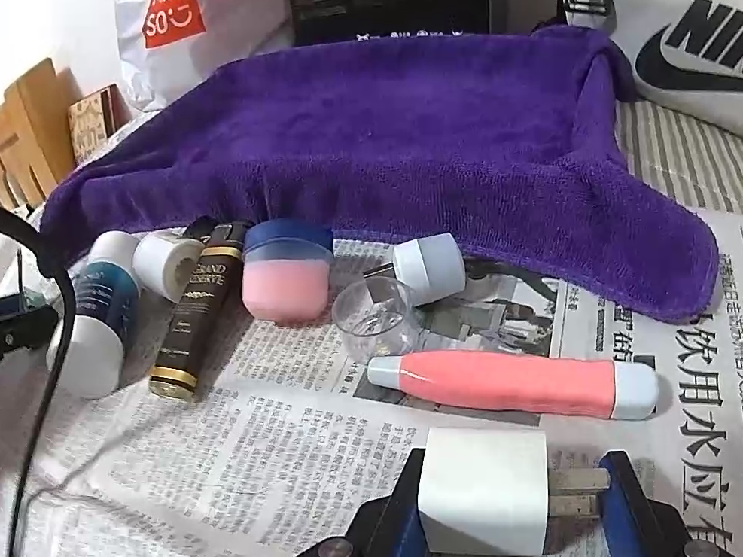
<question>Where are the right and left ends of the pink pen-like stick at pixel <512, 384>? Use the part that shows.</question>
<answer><659, 396> and <366, 369></answer>
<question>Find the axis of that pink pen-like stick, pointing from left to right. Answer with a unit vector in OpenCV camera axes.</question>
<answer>x=0.92, y=0.05, z=-0.38</answer>
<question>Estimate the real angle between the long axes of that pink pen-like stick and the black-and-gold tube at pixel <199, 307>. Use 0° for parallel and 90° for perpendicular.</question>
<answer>89 degrees.</answer>
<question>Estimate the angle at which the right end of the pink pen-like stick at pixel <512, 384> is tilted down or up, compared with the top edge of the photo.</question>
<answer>5 degrees down.</answer>
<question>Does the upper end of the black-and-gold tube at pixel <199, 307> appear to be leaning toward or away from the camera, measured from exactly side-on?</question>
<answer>Away from the camera.</answer>
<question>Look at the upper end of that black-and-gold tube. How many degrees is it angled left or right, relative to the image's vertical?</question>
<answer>23 degrees right.</answer>
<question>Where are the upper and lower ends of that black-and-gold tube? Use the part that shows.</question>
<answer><241, 221> and <165, 398></answer>
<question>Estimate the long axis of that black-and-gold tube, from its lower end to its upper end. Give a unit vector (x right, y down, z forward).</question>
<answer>x=0.24, y=-0.80, z=0.55</answer>
